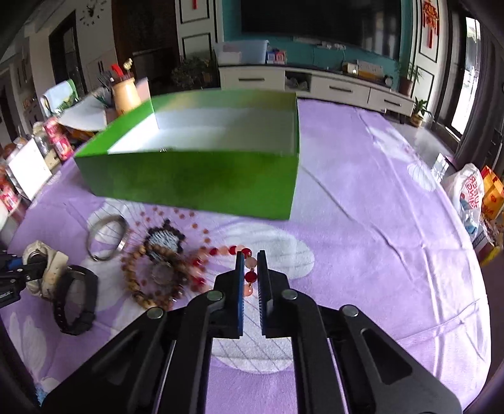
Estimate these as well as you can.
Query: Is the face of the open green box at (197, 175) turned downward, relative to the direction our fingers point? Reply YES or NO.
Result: YES
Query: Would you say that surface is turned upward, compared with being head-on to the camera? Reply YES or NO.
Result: NO
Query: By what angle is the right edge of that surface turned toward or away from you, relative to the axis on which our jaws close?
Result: 10 deg toward me
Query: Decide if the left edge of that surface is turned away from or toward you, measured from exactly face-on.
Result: Away from me
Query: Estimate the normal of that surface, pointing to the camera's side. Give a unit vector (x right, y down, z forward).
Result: (-0.17, 0.74, -0.65)
